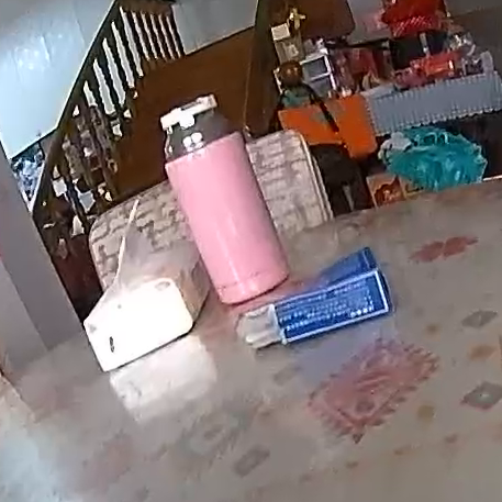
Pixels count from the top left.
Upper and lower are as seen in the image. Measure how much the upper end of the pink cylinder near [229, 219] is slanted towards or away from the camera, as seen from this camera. 6 degrees towards
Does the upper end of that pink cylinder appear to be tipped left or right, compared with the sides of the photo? Left
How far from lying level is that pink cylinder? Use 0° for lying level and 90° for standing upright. 87 degrees
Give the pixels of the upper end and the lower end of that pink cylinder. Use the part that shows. [204, 143] and [255, 296]
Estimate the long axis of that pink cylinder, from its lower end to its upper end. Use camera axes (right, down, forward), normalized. [-0.35, -0.92, -0.16]
